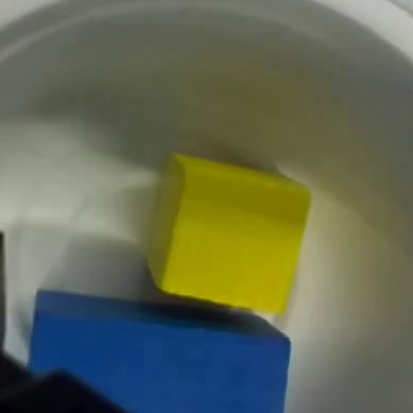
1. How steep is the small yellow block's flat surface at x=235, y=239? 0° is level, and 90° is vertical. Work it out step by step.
Normal (right, down, forward): [0.29, 0.07, -0.96]
Up: [0.19, 0.16, -0.97]
Result: 8°
